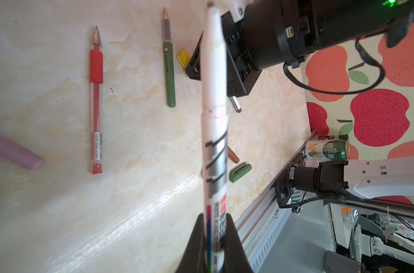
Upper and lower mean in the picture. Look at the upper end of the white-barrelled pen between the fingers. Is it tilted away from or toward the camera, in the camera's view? toward the camera
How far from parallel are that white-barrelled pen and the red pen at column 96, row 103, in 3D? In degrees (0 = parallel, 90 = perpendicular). 17 deg
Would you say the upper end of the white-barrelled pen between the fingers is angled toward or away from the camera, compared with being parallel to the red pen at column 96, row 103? toward the camera
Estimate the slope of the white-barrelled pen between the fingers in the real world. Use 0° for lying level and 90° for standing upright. 13 deg
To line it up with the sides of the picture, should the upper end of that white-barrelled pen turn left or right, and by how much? turn it 1 deg right
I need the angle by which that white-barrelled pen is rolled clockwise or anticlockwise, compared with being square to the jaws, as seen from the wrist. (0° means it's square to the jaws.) 1 deg anticlockwise
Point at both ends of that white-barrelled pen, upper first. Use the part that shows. column 211, row 2 and column 216, row 272
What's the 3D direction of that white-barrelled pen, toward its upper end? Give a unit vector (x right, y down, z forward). (-0.03, -0.96, -0.27)
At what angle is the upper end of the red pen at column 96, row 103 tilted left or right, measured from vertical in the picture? 0 deg
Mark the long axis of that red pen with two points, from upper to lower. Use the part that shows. column 96, row 26 and column 96, row 173
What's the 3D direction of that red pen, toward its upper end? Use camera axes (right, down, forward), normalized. (-0.03, -1.00, 0.02)
